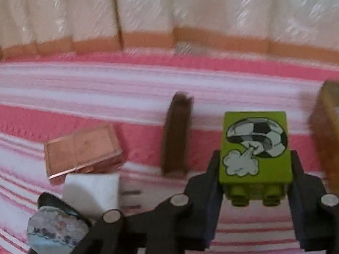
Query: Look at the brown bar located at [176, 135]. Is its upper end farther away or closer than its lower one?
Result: Farther away.
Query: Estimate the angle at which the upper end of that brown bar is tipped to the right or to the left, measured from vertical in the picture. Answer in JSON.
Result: {"direction": "right", "degrees": 8}
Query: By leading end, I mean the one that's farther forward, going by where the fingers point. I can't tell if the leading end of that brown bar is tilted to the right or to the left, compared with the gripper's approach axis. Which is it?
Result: Left.
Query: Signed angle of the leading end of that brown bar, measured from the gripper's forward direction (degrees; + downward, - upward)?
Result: -24
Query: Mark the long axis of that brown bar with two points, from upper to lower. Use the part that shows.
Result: [182, 92] and [171, 177]
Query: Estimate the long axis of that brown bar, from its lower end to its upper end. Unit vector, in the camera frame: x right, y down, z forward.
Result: (0.13, -0.71, 0.69)
